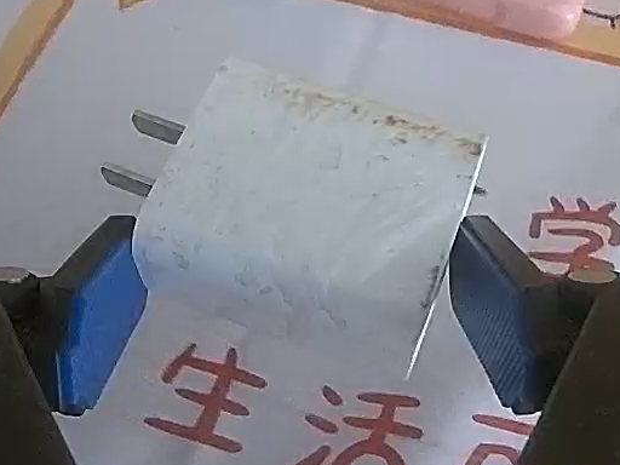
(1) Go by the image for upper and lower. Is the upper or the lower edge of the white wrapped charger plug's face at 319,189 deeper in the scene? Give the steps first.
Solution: Normal (right, down, forward): (-0.02, -0.40, -0.91)
Result: Upper.
